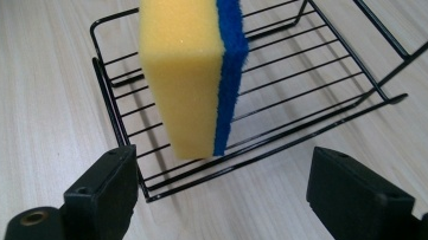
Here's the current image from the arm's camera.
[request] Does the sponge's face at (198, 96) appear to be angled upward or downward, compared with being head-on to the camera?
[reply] downward
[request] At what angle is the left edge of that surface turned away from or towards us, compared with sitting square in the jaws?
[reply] towards us by 5°
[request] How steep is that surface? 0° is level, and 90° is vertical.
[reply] 89°
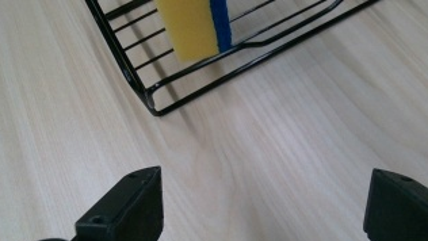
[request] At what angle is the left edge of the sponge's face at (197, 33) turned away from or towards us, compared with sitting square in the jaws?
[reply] towards us by 13°
